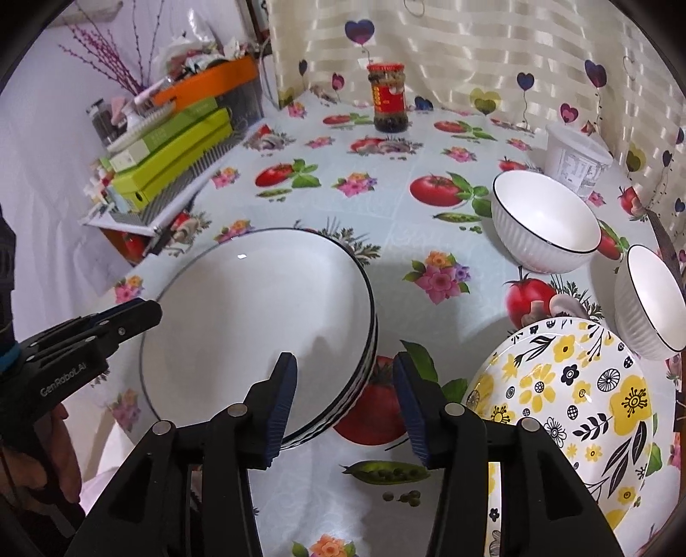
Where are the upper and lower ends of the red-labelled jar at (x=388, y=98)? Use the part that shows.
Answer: (x=386, y=63) and (x=390, y=133)
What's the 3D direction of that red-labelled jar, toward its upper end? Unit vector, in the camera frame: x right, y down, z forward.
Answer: x=-0.11, y=-0.60, z=-0.79
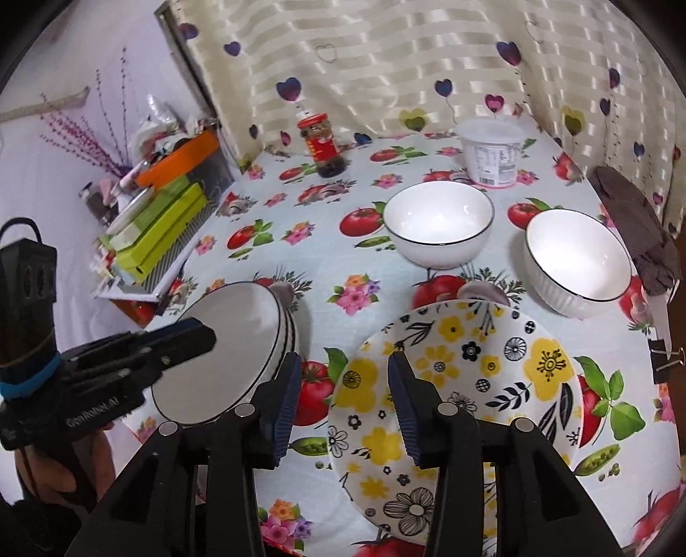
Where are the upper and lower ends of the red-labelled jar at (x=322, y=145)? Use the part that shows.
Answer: (x=309, y=116) and (x=334, y=176)
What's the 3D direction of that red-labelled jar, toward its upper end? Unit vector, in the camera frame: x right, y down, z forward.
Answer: x=-0.32, y=-0.65, z=-0.69
